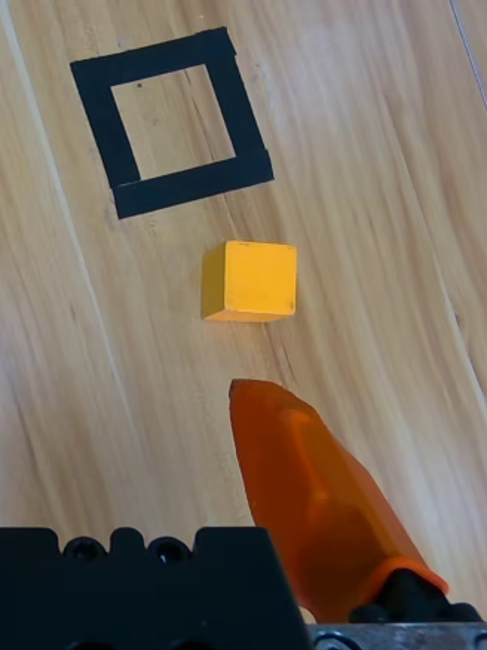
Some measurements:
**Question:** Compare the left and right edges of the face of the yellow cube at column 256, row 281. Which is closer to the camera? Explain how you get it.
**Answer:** Normal (right, down, forward): (0.38, -0.12, -0.92)
Result: left

